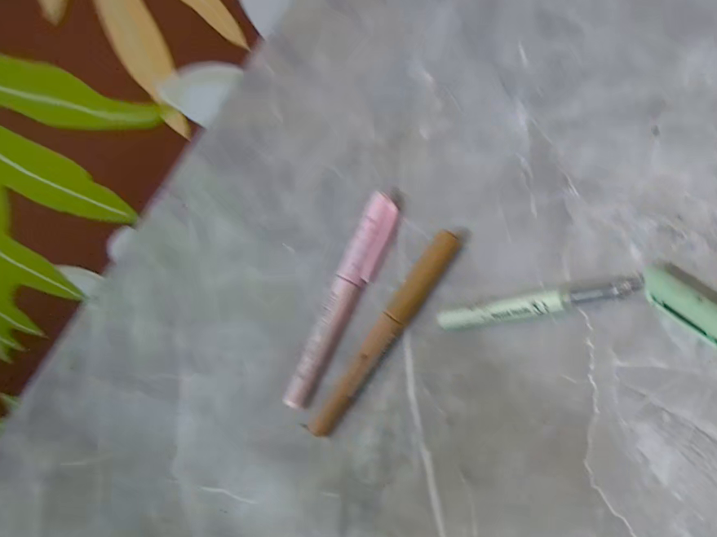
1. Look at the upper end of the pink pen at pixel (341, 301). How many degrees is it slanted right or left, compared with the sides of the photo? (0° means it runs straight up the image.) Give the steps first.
Ends: upper (390, 197); lower (292, 407)
Result: 25 degrees right.
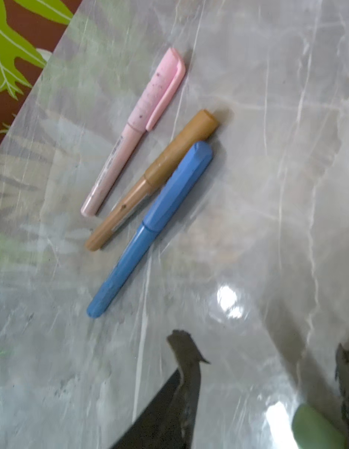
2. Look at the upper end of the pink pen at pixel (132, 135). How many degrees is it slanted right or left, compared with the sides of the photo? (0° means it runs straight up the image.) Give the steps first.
Ends: upper (181, 54); lower (84, 215)
Result: 31 degrees right.
